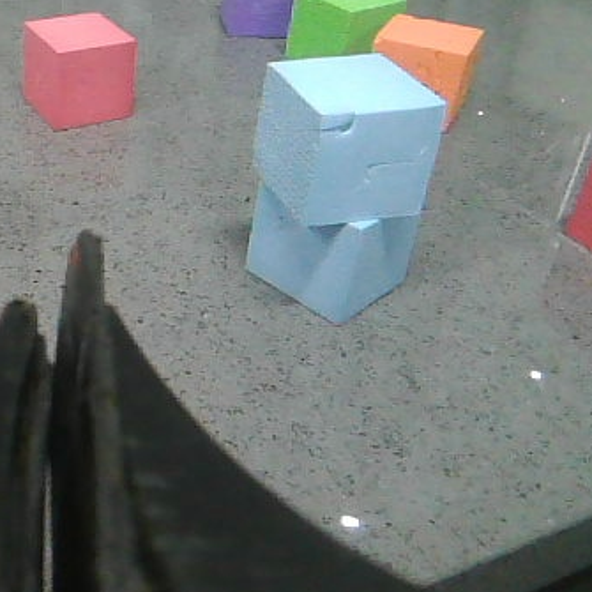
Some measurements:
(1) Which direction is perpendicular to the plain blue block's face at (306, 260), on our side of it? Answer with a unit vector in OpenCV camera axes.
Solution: x=-0.58, y=0.41, z=-0.70
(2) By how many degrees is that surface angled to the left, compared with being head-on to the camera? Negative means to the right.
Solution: 38
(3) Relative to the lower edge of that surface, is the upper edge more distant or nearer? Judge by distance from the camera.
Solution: Nearer.
